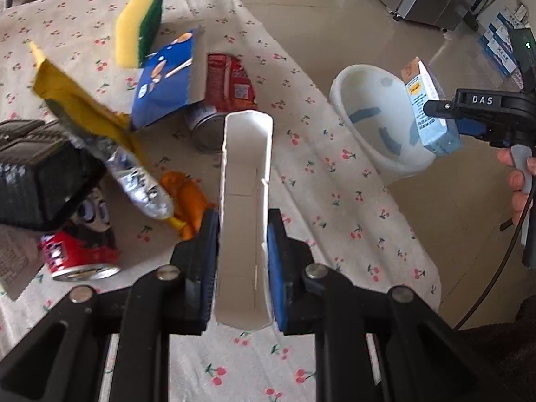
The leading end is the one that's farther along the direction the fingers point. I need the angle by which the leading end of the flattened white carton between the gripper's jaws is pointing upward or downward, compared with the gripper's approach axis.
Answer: Up by 46°.
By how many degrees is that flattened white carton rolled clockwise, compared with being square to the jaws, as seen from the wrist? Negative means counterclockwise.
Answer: 4
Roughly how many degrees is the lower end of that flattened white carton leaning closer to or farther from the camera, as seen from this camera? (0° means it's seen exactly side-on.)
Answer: Closer by 17°.
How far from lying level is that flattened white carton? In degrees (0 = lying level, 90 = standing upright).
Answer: 4°.
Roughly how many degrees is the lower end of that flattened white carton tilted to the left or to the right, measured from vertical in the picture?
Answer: Left by 3°.
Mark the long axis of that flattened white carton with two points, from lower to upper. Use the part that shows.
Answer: x=240, y=330 and x=250, y=110
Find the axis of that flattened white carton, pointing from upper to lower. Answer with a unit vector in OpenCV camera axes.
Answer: (-0.01, 0.95, -0.31)
